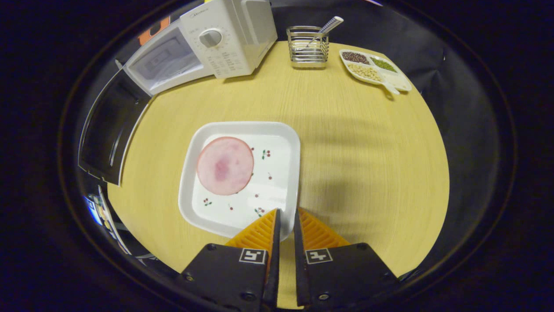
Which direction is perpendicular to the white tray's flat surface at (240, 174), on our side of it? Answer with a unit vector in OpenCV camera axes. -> [-0.11, -0.28, -0.95]
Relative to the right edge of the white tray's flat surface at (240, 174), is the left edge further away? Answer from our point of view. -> Yes
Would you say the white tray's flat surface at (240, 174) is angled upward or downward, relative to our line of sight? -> Upward
